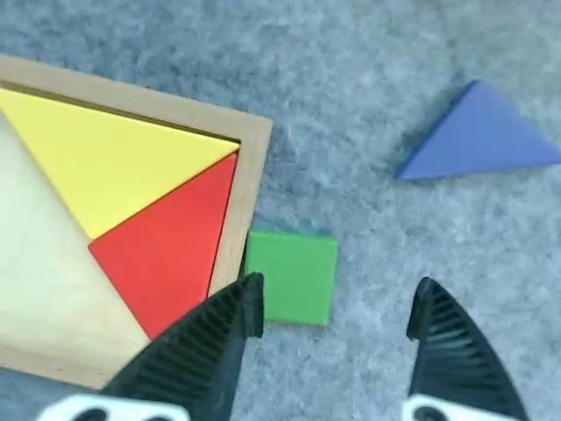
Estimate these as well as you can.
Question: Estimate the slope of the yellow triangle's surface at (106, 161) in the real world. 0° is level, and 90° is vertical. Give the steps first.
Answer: Normal (right, down, forward): [-0.03, 0.08, -1.00]
Up: [-0.02, 0.08, -1.00]
Result: 0°

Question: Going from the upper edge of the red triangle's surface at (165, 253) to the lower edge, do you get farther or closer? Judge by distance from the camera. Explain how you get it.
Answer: Normal (right, down, forward): [-0.01, 0.09, -1.00]
Result: farther

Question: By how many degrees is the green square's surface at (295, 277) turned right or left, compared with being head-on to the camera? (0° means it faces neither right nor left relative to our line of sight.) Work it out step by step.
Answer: Normal (right, down, forward): [-0.05, 0.08, -1.00]
Result: left by 1°

